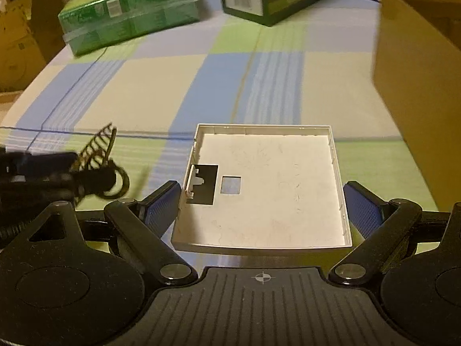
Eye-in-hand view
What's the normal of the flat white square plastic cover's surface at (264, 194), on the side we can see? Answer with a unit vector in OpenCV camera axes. (-0.07, -0.59, -0.81)
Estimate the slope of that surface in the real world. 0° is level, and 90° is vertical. 5 degrees
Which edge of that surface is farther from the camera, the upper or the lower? The upper edge
